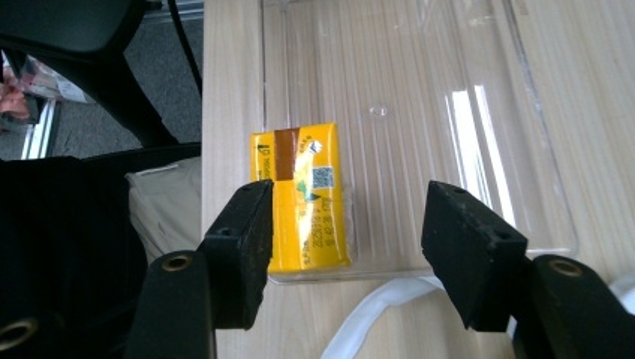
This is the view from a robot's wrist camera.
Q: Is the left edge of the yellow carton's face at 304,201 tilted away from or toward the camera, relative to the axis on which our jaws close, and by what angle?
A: 7 degrees away
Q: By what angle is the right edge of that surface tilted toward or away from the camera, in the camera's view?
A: 9 degrees toward
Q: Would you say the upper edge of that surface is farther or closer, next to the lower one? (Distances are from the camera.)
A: farther
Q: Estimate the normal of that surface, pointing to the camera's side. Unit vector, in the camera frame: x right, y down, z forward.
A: (-0.11, -0.25, -0.96)
